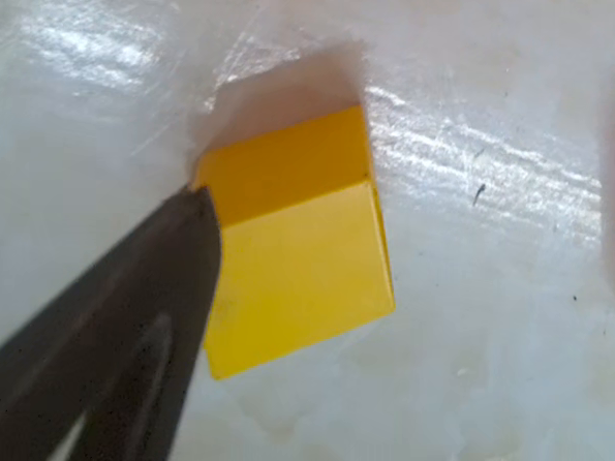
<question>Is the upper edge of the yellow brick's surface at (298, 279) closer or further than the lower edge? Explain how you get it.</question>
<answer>Normal (right, down, forward): x=0.05, y=0.56, z=-0.83
Result: closer</answer>
